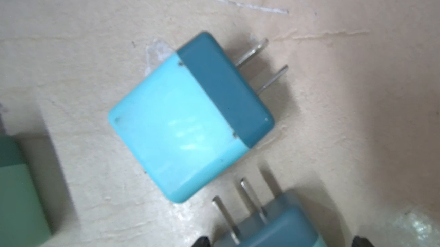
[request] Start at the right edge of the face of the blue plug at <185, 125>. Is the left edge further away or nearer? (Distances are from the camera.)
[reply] further away
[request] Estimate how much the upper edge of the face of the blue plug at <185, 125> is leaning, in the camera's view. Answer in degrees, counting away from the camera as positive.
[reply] 1
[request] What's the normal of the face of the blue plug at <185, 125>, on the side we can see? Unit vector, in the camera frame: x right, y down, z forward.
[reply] (-0.24, -0.03, -0.97)
